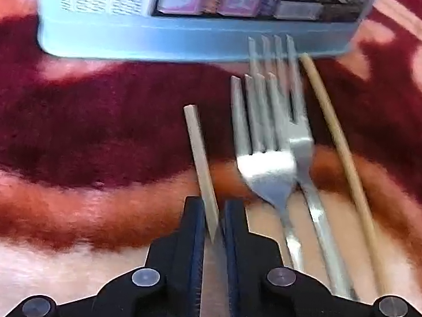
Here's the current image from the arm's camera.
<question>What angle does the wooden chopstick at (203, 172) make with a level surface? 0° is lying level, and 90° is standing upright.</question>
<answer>1 degree</answer>
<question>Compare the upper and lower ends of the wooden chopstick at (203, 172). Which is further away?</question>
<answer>upper</answer>
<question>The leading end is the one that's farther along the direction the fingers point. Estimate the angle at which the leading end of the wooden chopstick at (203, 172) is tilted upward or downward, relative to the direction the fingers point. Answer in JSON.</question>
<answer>{"direction": "up", "degrees": 40}</answer>
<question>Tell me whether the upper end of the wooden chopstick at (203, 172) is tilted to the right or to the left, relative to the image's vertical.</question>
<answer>left</answer>
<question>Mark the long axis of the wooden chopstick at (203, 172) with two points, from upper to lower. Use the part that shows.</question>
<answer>(189, 105) and (218, 239)</answer>
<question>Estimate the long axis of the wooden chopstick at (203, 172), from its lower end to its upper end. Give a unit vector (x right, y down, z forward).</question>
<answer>[-0.20, -0.87, 0.46]</answer>
